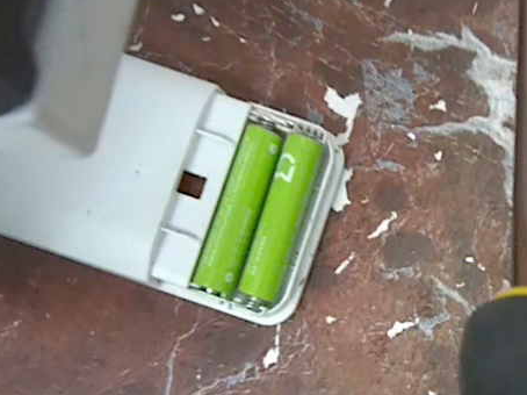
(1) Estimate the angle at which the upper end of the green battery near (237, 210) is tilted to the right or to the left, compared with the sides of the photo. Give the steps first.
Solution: Ends: upper (265, 128); lower (210, 292)
Result: 18 degrees right
